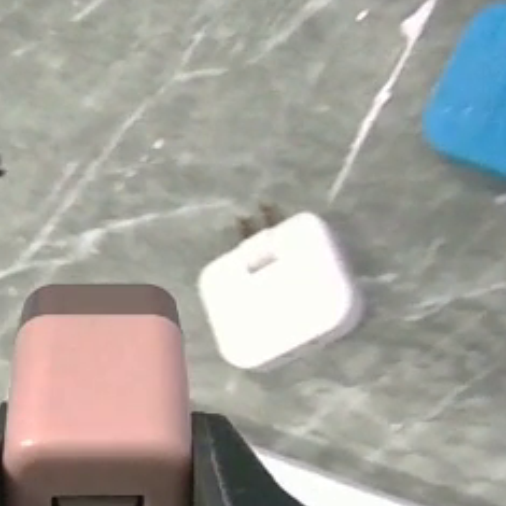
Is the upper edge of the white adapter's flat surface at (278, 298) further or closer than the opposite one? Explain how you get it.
Normal (right, down, forward): (-0.47, -0.25, -0.85)
Result: further
